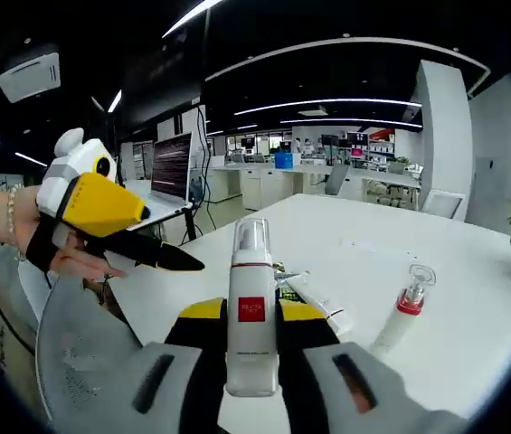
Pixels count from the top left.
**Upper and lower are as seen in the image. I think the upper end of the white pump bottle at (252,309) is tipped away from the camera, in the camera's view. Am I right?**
yes

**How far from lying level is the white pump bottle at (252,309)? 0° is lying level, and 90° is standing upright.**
31 degrees

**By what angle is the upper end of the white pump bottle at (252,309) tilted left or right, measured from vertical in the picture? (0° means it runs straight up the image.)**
2 degrees left

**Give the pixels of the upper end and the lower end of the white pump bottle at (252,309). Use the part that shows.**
(249,218) and (256,397)

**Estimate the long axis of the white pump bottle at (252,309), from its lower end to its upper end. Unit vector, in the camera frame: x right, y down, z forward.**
(-0.04, -0.78, 0.63)

